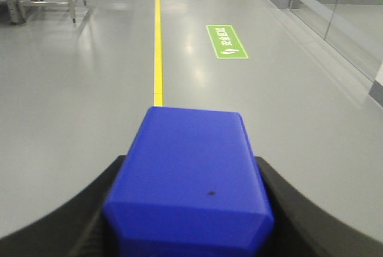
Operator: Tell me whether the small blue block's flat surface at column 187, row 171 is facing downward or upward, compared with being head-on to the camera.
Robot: Up.
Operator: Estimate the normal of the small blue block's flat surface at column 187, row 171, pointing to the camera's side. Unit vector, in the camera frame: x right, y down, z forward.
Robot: [0.05, -0.92, -0.40]
